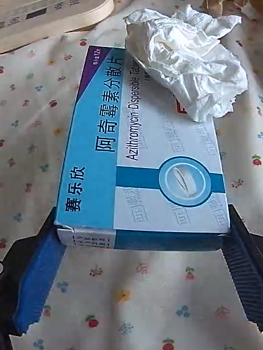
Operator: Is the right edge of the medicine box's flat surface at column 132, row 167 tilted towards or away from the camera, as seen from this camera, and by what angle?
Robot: away from the camera by 6 deg
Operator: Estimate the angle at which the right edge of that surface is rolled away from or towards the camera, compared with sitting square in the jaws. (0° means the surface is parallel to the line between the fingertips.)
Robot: away from the camera by 6 deg
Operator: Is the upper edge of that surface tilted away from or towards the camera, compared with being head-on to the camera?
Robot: away from the camera
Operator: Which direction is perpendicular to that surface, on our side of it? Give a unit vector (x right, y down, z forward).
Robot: [0.09, -0.49, -0.87]
